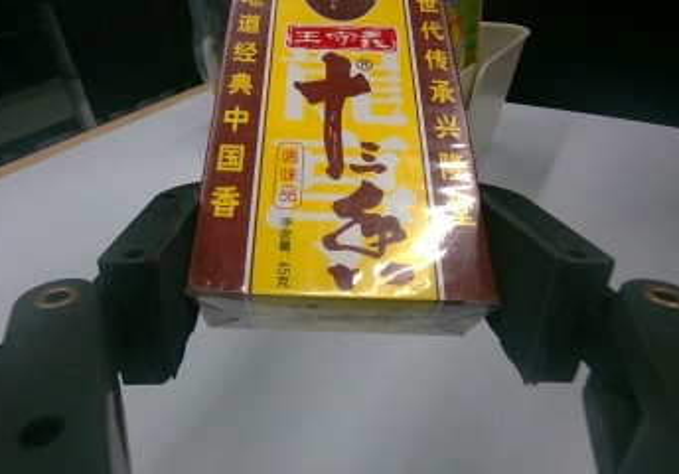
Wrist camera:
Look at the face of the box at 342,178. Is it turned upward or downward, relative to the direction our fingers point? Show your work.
Normal (right, down, forward): x=0.10, y=-0.44, z=-0.89
Fingers: x=-0.07, y=-0.30, z=0.95
Result: upward
